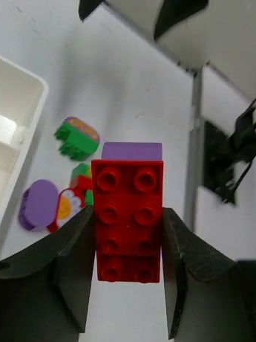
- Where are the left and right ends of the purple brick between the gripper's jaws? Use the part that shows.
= x=101, y=151 and x=162, y=152
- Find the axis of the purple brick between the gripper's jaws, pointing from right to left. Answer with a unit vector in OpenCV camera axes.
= x=-0.99, y=-0.02, z=0.15
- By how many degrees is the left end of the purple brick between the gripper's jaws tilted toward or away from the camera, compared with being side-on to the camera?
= away by 8°
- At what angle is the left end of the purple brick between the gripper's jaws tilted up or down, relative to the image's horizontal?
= up by 1°
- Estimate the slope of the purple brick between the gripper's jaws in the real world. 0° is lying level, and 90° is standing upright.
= 42°
